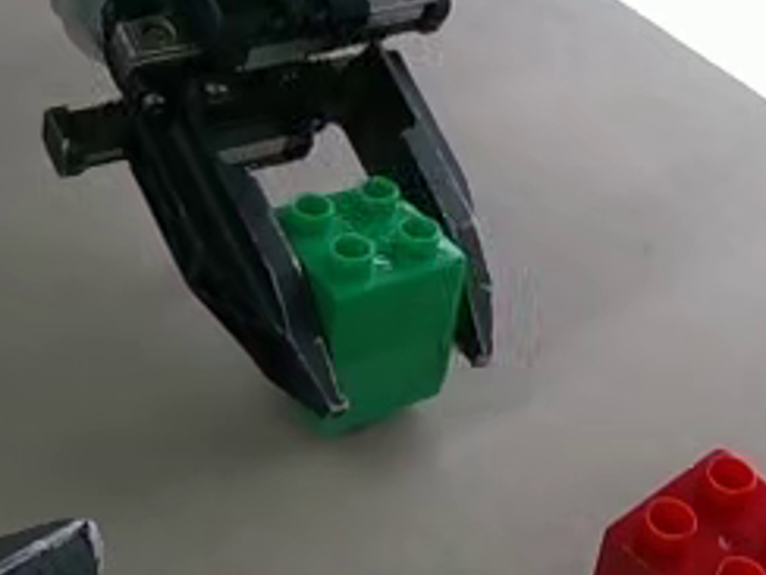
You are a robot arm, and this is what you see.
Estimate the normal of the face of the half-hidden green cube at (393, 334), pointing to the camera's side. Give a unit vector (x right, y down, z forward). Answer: [0.50, 0.54, -0.67]
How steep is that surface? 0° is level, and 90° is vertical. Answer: 87 degrees
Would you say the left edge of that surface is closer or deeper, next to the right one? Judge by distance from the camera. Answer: closer
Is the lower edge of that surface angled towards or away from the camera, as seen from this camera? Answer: away
